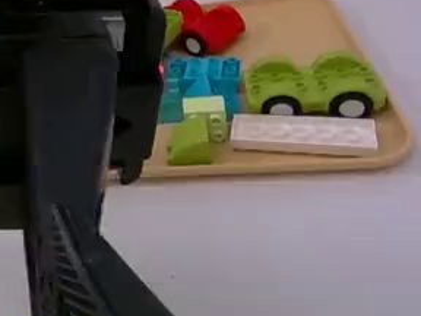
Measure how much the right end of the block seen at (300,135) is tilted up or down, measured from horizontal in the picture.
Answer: Down by 2°.
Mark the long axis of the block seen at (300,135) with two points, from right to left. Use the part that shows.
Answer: (377,138) and (231,132)
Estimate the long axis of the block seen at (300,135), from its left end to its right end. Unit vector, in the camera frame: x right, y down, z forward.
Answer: x=0.99, y=0.03, z=-0.12
